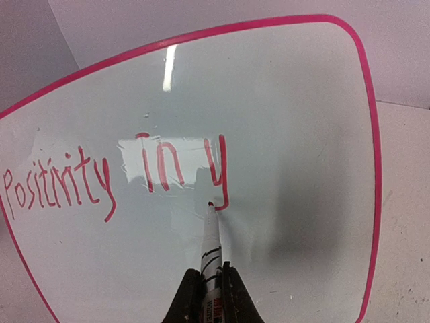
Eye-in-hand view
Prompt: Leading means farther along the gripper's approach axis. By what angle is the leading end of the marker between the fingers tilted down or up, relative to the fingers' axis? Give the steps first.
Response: Ends: upper (211, 202); lower (212, 322)
Axis, lower to upper (right, down, forward): [-0.02, -0.24, 0.97]
Fingers: [-0.02, -0.44, 0.90]
Result: 12° down.

